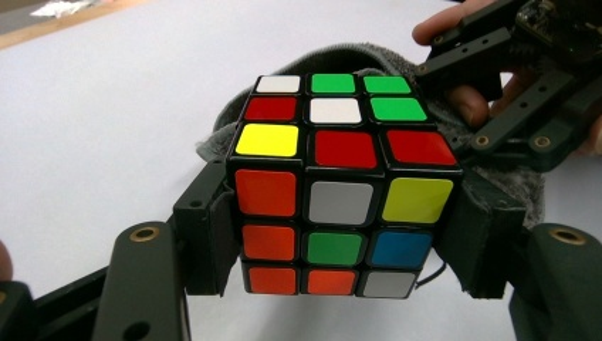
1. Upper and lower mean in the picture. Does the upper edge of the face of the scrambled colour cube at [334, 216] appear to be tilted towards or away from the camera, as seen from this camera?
Towards.
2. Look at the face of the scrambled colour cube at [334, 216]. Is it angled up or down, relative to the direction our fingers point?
Down.
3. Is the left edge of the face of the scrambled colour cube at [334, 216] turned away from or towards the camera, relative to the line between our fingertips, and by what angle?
Away by 3°.
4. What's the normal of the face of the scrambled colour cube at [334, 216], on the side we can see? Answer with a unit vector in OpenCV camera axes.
x=-0.05, y=0.54, z=-0.84
